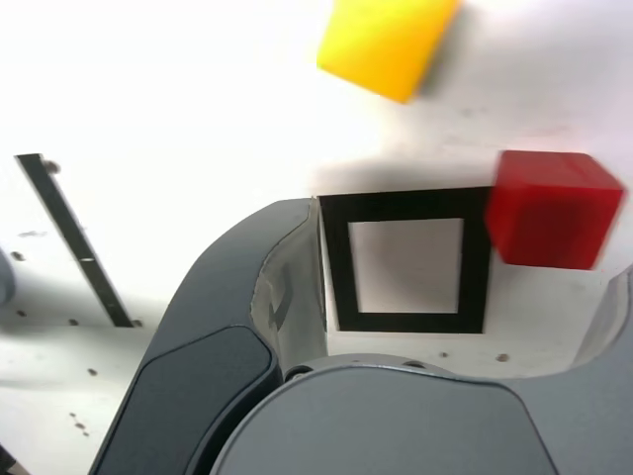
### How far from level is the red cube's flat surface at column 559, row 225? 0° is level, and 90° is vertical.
2°

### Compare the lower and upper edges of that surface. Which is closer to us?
upper

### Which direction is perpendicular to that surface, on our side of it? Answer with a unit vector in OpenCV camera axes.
x=-0.21, y=0.52, z=-0.83

